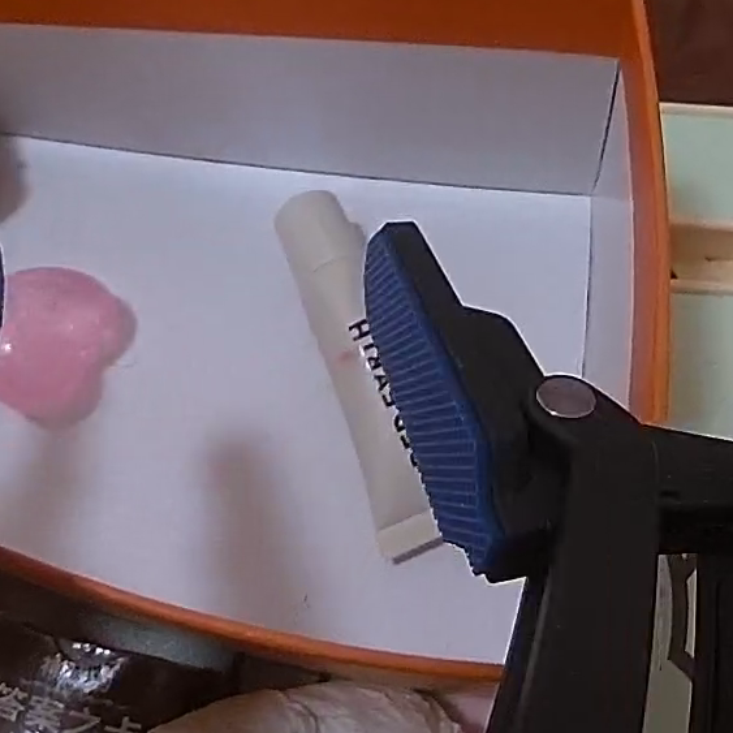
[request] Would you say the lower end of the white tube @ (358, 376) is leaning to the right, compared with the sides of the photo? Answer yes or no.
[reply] yes
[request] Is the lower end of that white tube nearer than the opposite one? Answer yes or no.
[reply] yes
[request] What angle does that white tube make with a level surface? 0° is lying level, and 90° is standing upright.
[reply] 6 degrees
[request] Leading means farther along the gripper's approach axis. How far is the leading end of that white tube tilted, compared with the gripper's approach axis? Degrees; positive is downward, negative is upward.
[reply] -29
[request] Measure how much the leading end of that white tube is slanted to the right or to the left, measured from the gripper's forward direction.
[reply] 11 degrees left
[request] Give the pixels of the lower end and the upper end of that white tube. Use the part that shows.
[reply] (410, 556) and (301, 193)
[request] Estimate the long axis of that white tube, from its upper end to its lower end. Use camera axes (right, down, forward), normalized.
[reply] (0.29, 0.90, -0.32)
